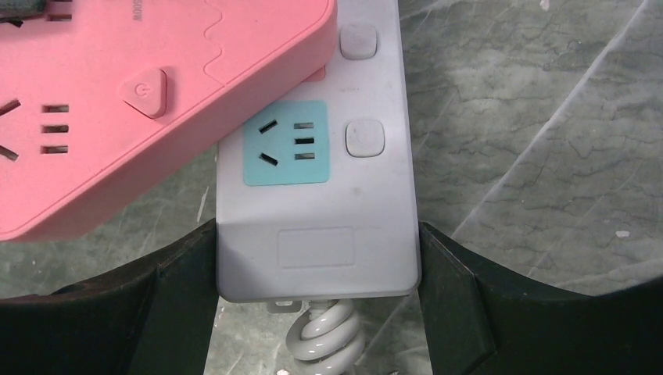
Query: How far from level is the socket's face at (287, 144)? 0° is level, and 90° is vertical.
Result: 21 degrees.
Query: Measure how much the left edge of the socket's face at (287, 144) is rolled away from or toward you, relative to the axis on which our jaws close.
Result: Toward by 1 degree.
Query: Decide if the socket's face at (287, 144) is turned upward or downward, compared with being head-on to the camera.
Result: Up.
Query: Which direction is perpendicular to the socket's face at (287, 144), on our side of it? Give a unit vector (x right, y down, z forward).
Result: x=-0.01, y=-0.13, z=-0.99
